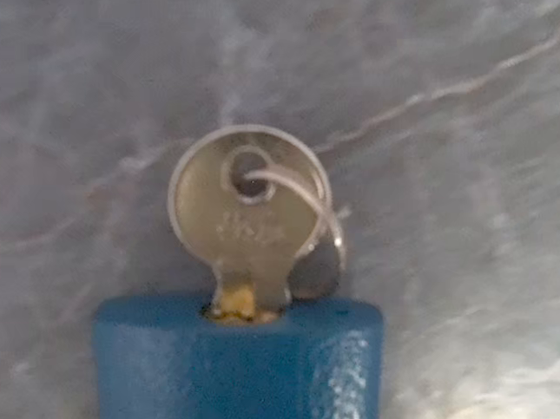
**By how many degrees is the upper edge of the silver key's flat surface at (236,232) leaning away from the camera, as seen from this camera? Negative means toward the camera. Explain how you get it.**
Normal (right, down, forward): x=-0.02, y=0.06, z=-1.00
Result: -5

